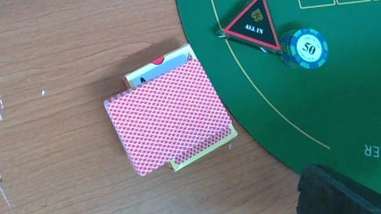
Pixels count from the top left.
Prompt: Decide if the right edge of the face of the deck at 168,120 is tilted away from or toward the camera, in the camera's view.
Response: Away

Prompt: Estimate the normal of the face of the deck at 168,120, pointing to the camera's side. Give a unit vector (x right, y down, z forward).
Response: (0.35, -0.04, -0.94)

